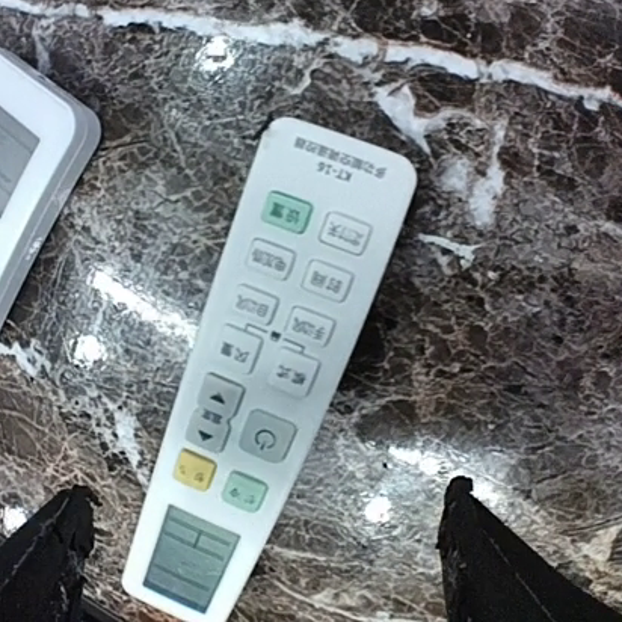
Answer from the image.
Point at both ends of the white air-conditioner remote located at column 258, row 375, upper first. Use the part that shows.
column 340, row 133 and column 171, row 615
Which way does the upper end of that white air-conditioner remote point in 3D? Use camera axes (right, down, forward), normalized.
[0.33, -0.92, -0.24]
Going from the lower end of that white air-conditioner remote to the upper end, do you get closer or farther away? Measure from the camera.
closer
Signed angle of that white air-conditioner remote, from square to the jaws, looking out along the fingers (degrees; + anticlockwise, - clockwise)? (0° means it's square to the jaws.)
-19
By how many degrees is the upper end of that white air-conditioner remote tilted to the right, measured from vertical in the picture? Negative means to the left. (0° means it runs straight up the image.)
19
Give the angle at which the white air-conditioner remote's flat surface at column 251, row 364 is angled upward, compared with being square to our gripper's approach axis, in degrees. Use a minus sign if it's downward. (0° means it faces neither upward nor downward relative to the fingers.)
19
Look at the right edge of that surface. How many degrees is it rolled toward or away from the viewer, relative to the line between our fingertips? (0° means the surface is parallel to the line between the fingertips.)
toward the viewer by 11 degrees
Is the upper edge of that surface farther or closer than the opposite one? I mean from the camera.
closer
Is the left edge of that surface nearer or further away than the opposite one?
further away
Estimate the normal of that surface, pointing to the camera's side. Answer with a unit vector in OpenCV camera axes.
[-0.11, 0.21, -0.97]
